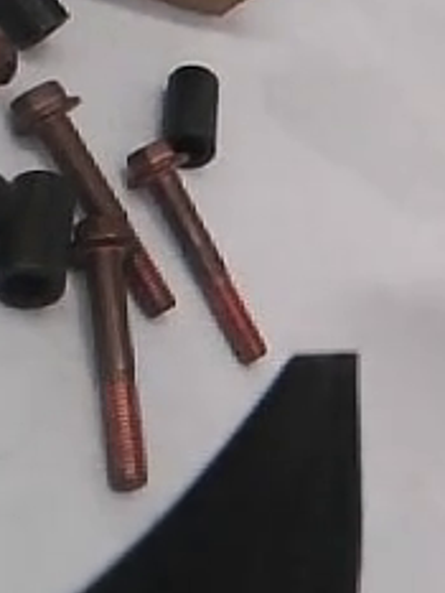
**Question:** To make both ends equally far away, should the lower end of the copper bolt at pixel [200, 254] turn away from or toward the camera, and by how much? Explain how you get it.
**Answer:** Ends: lower [255, 360]; upper [146, 148]
Axis, upper to lower (right, down, forward): (0.46, 0.89, -0.01)
Result: turn it 3° away from the camera

